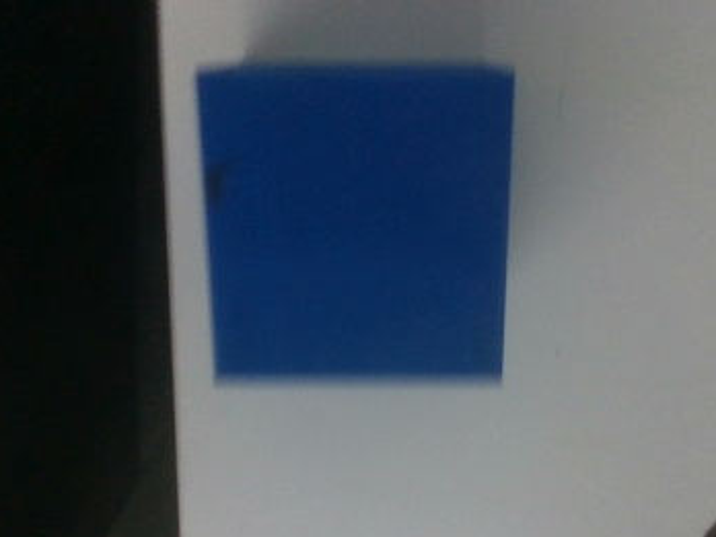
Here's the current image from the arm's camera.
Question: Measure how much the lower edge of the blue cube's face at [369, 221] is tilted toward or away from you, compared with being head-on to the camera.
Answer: Away by 6 deg.

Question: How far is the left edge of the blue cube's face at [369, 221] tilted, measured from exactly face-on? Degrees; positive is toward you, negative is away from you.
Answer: -2

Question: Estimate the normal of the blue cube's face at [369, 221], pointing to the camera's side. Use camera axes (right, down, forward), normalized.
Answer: x=-0.05, y=0.16, z=-0.99

